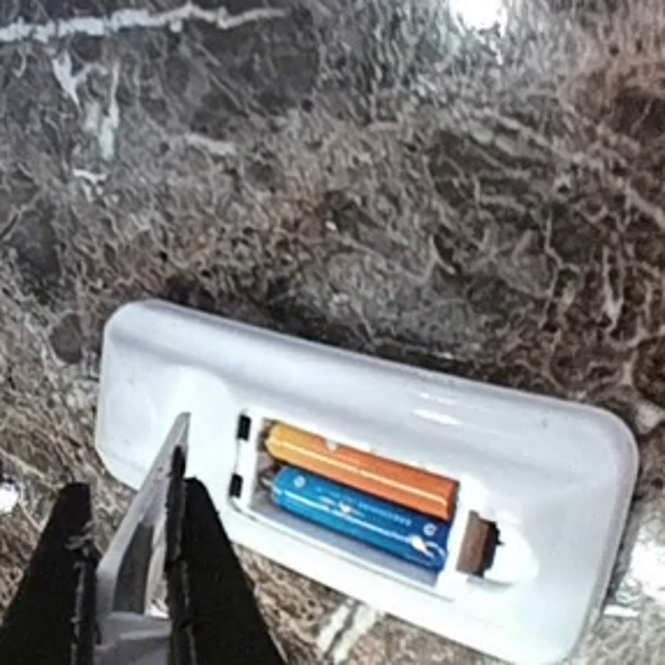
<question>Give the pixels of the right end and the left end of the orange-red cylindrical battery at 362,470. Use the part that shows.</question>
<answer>458,503 and 268,435</answer>
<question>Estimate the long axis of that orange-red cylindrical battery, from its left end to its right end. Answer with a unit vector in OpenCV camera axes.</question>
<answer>x=0.82, y=0.22, z=-0.53</answer>
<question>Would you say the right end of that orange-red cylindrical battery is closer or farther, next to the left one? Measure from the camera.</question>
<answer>closer</answer>
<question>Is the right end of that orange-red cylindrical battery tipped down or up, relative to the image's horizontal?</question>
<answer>down</answer>
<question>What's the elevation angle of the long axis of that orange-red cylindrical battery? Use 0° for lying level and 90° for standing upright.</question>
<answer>0°</answer>
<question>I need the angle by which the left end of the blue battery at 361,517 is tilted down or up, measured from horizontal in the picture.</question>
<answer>up by 21°</answer>
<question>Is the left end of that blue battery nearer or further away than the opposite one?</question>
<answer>further away</answer>
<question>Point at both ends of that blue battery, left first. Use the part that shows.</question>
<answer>273,482 and 450,550</answer>
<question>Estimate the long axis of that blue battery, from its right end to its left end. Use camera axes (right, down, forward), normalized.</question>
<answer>x=-0.81, y=-0.21, z=0.56</answer>
